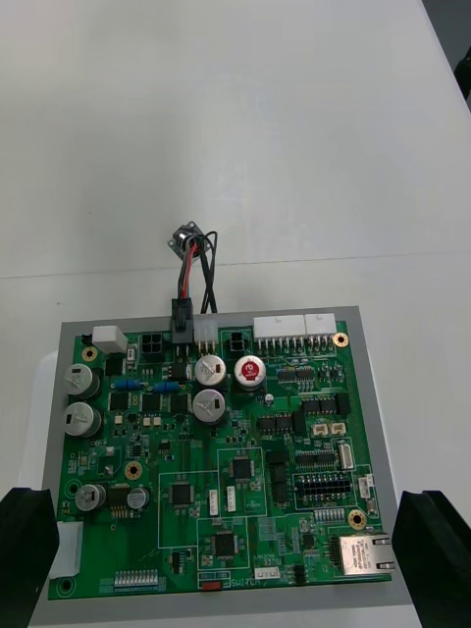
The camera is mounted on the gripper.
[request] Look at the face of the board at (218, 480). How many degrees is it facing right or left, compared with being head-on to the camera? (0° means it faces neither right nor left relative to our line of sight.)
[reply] 3° left
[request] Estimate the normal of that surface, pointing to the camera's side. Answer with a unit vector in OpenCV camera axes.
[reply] (-0.02, -0.37, -0.93)
